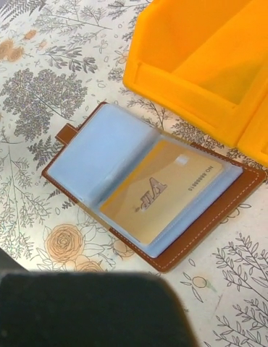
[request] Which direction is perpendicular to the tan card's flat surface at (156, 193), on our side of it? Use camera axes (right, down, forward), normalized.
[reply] [-0.27, -0.44, -0.85]
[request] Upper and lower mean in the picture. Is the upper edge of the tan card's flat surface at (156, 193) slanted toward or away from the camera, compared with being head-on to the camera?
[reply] away from the camera
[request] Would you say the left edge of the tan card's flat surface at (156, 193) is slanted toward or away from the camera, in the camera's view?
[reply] away from the camera
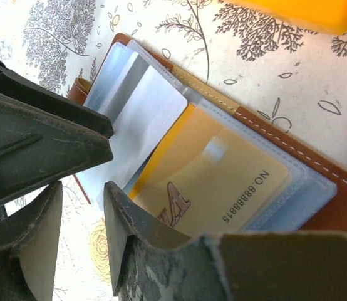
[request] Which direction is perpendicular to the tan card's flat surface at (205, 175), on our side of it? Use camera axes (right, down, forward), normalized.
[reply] [-0.58, -0.10, -0.81]
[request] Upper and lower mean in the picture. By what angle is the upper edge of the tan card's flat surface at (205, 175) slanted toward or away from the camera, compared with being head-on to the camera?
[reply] 2° away from the camera
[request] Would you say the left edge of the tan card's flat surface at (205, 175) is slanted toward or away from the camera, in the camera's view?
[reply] away from the camera
